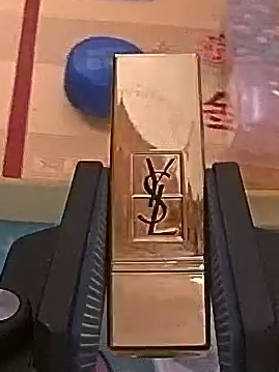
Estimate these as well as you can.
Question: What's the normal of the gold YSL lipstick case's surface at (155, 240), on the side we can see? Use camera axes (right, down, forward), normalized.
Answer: x=-0.02, y=-0.21, z=-0.98

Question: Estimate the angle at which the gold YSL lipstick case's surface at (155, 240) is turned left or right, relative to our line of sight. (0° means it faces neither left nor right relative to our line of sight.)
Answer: 0°

